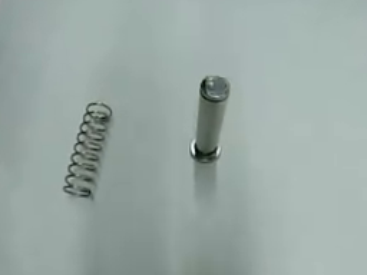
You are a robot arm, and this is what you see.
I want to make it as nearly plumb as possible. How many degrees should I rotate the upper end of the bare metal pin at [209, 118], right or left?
0 degrees
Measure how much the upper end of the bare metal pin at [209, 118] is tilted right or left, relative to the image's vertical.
10 degrees right
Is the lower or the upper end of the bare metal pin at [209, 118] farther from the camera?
lower
